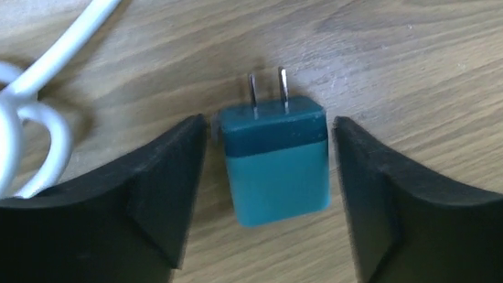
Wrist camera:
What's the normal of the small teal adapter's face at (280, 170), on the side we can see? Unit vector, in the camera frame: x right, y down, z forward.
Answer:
[0.13, 0.33, -0.93]
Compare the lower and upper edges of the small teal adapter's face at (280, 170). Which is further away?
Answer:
Lower.
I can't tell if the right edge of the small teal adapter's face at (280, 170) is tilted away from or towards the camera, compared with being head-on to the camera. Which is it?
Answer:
Away.
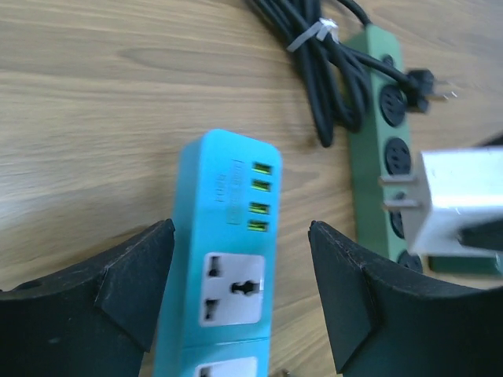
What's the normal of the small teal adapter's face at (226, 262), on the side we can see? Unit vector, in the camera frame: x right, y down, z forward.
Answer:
[0.54, -0.11, -0.83]
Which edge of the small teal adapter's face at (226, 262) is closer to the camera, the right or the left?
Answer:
Left.
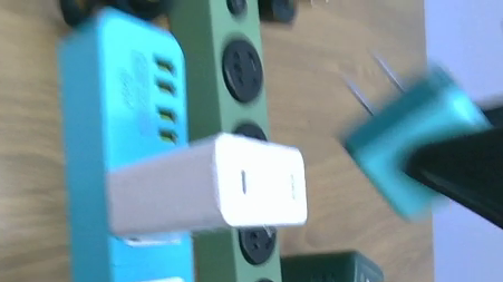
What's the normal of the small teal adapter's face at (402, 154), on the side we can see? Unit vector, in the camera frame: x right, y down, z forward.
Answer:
[-0.29, 0.27, -0.92]
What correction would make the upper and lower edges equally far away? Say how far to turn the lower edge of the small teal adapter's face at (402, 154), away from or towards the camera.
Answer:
Turn it 17 degrees towards the camera.
